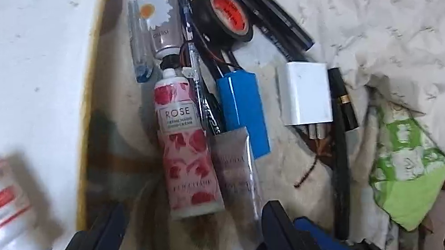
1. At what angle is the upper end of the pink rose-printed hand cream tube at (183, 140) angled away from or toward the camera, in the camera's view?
0 degrees
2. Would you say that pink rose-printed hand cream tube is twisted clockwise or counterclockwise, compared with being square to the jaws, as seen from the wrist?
counterclockwise
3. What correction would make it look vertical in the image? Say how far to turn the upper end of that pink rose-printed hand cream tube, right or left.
turn it 12 degrees right
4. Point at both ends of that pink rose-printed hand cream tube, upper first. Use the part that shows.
(167, 65) and (199, 215)
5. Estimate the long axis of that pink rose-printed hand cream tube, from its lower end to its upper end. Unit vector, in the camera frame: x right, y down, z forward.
x=-0.21, y=-0.98, z=0.02
